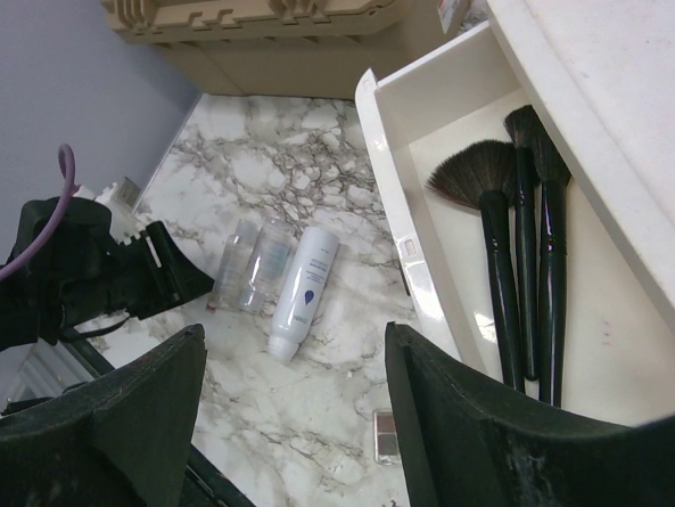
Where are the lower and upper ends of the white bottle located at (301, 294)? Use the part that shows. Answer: (278, 359) and (324, 229)
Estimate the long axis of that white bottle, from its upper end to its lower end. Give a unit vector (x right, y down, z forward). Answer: x=-0.32, y=0.93, z=-0.20
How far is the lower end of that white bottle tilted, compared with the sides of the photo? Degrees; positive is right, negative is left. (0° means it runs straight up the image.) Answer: -19
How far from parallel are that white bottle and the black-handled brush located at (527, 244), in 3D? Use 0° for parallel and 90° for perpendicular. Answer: 15°.
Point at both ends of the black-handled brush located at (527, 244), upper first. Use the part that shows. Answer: (523, 106) and (529, 379)
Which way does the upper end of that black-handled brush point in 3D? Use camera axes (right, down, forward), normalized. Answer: x=0.08, y=-0.95, z=0.29
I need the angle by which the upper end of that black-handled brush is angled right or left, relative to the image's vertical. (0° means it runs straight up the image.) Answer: Left by 1°.
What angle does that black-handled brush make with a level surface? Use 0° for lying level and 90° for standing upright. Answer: 3°.
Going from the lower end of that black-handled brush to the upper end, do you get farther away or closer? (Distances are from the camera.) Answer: Farther away.
